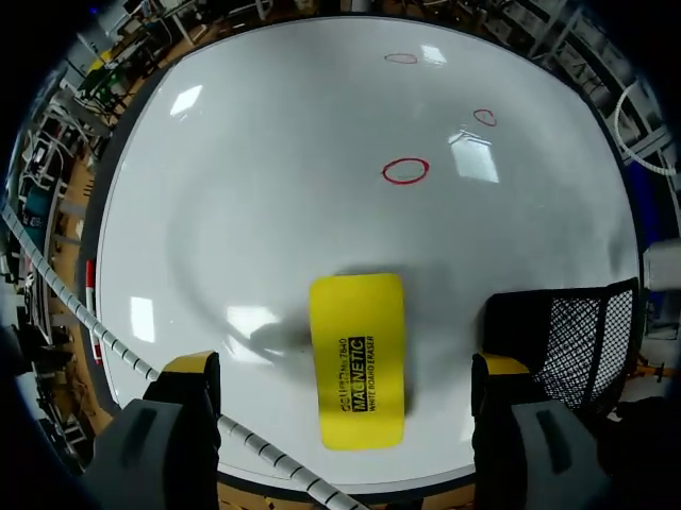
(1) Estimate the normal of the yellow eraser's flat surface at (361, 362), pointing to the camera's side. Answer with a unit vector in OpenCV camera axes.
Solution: (-0.06, -0.15, -0.99)
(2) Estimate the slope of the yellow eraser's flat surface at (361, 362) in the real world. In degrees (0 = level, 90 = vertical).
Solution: 1°
